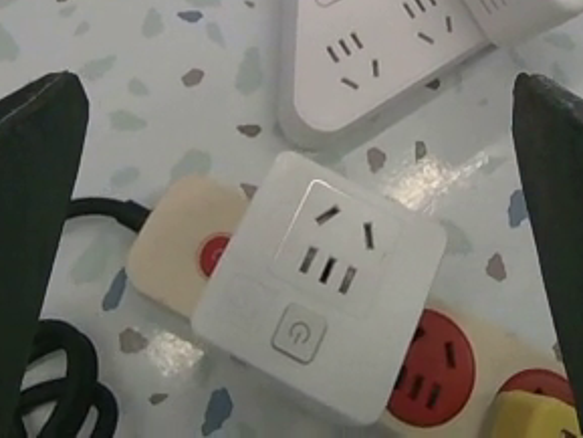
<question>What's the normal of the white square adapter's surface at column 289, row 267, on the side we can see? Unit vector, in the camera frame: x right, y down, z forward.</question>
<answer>x=0.36, y=-0.29, z=-0.89</answer>
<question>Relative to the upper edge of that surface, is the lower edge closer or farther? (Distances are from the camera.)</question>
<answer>Closer.</answer>
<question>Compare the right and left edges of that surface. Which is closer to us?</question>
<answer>The left edge.</answer>
